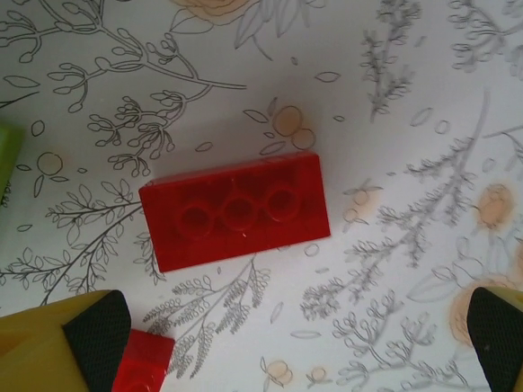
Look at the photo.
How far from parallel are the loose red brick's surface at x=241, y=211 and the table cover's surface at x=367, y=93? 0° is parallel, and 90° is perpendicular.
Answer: 1 degree
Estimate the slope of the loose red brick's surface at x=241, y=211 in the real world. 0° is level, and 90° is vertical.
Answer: 1 degree
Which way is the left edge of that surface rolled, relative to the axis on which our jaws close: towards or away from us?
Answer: towards
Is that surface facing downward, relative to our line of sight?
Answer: yes
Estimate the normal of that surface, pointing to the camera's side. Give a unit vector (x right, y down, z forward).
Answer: [0.06, 0.21, -0.98]
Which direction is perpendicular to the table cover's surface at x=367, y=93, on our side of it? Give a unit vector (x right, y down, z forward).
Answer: [0.07, 0.23, -0.97]
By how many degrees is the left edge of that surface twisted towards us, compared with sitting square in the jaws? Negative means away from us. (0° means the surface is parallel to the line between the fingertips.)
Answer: 9
